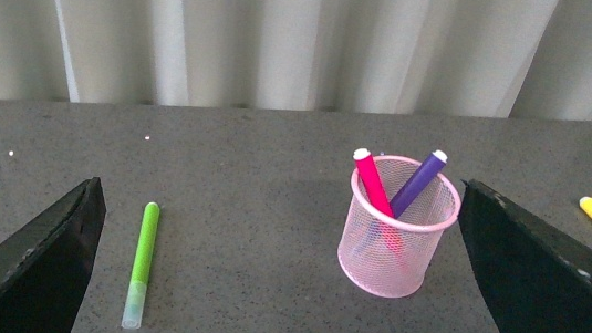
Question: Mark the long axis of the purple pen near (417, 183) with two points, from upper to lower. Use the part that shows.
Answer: (443, 152) and (390, 213)

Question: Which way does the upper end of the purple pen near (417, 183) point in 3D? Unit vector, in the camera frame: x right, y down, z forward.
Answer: x=0.36, y=-0.63, z=-0.69

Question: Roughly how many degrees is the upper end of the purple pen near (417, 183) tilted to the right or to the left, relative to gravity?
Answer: 17° to the right

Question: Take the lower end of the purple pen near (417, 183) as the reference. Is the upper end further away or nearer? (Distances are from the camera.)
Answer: nearer

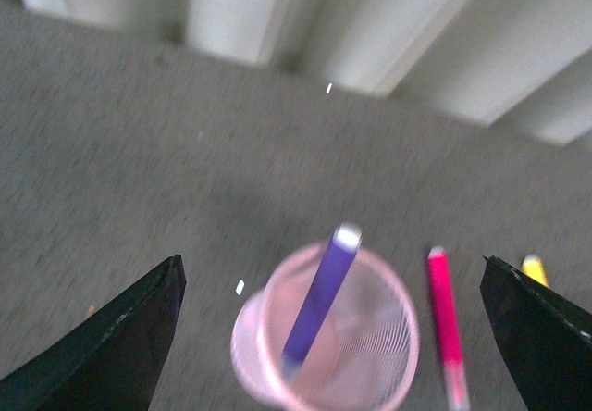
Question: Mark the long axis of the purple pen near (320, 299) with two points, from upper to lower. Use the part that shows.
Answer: (354, 225) and (282, 379)

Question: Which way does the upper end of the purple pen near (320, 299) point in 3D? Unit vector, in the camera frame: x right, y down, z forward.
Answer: x=0.34, y=-0.87, z=-0.37

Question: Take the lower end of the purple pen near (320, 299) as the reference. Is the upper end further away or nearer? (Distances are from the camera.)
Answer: nearer

